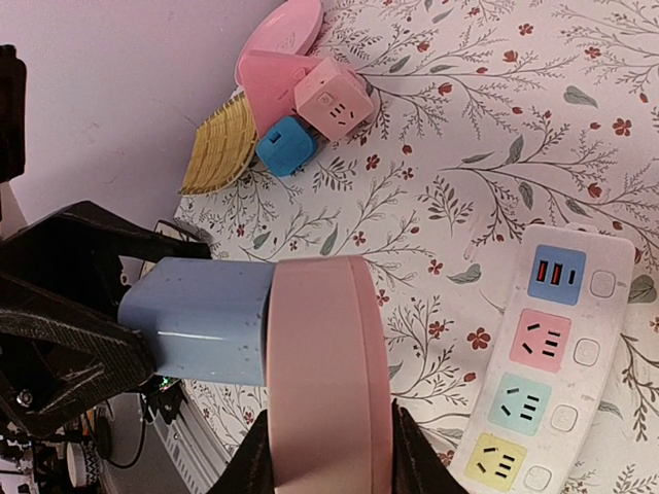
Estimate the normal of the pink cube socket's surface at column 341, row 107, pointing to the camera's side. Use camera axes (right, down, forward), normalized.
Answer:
(0.16, 0.74, -0.65)
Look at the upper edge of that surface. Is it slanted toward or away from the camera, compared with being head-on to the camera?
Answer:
Toward the camera.
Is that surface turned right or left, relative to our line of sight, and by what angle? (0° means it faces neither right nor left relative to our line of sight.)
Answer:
12° right.
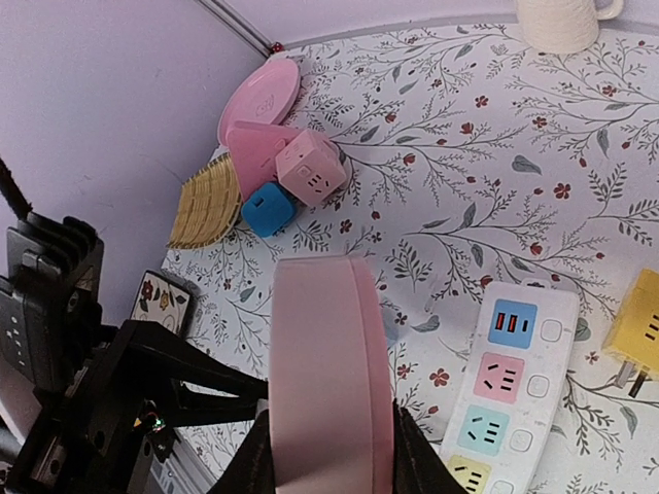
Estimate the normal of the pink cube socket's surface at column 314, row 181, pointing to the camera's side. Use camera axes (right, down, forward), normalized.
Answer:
(0.21, 0.65, -0.73)
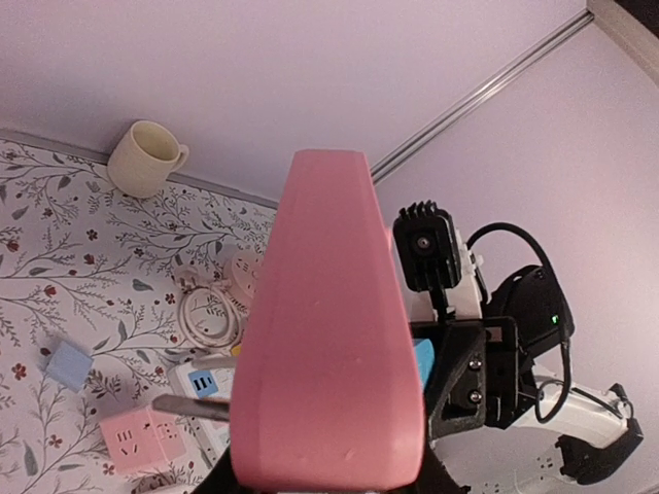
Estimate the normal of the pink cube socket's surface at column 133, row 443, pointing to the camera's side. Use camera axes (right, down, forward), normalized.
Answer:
(0.07, -0.38, -0.92)
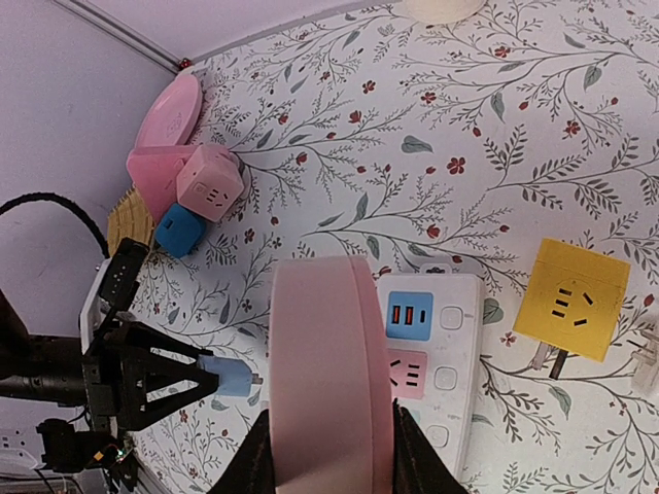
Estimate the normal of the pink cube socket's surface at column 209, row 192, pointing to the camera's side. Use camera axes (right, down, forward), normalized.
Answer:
(0.40, 0.60, -0.69)
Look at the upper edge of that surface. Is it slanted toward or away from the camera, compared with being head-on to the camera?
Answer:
Toward the camera.
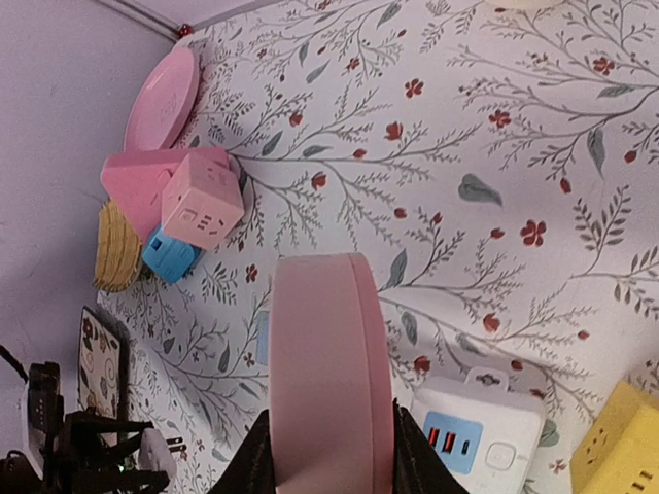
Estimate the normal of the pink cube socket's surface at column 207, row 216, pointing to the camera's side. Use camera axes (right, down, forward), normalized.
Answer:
(0.35, 0.71, -0.61)
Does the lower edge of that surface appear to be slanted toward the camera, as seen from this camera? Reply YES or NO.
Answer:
NO
